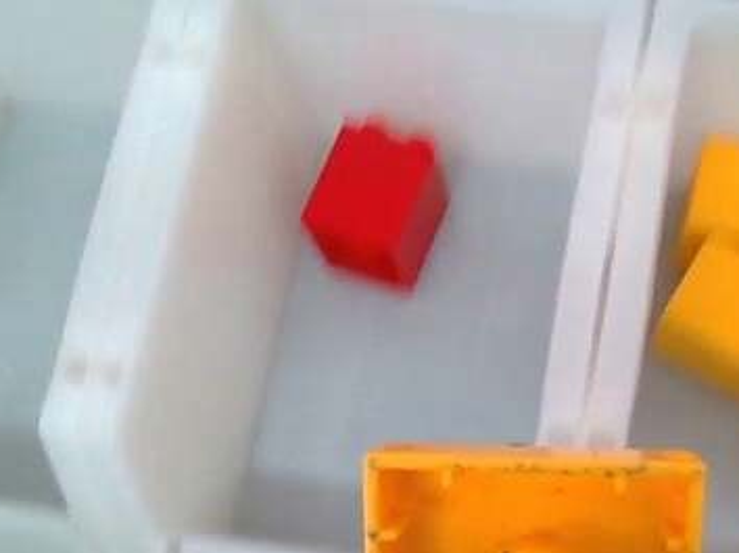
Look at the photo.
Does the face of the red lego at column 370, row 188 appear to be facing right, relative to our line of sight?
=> No.
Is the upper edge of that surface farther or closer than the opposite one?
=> Farther.
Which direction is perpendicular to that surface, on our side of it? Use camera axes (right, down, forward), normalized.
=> (-0.18, -0.39, -0.90)
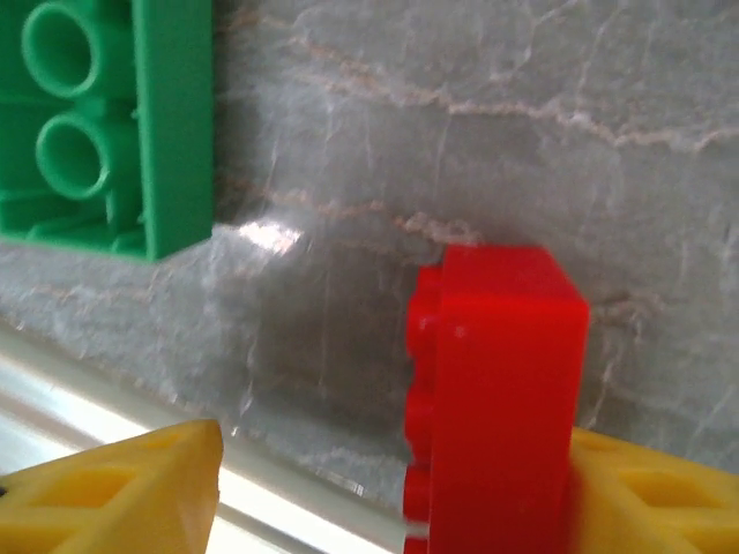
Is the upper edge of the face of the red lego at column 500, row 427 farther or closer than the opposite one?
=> Closer.
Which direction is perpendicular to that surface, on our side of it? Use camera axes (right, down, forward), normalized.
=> (-0.15, 0.32, -0.94)
